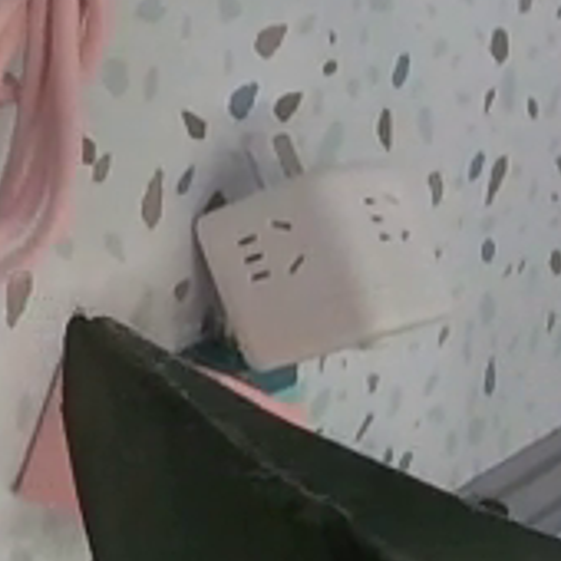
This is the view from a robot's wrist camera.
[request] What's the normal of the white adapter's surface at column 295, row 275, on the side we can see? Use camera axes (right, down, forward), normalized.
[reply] x=-0.49, y=0.10, z=-0.86
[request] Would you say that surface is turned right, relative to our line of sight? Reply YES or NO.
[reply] NO
